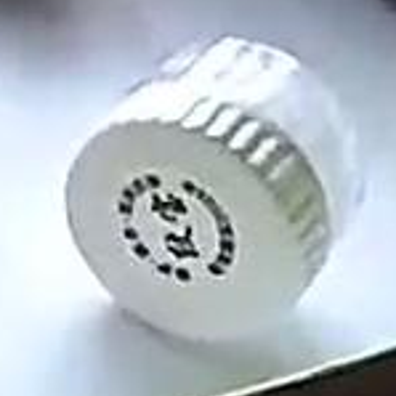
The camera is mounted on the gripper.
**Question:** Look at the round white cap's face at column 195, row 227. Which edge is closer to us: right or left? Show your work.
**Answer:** Normal (right, down, forward): (-0.43, 0.50, -0.75)
Result: right

